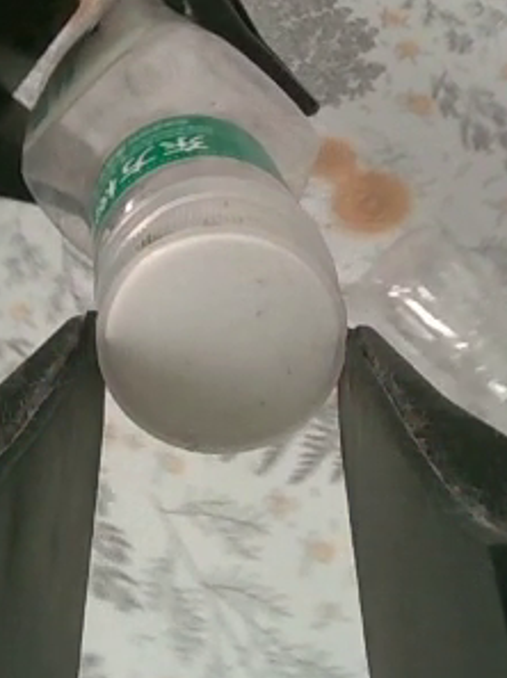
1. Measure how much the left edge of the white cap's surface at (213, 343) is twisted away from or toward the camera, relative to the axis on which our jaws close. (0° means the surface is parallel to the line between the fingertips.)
3 deg toward
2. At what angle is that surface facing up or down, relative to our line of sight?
26 deg down
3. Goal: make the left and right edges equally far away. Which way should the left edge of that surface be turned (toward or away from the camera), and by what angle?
turn it 1 deg away from the camera
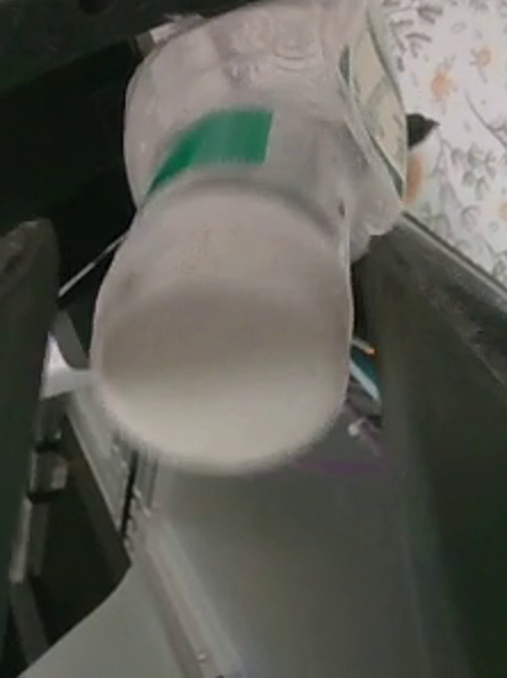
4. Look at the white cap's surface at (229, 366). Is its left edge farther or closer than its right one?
farther
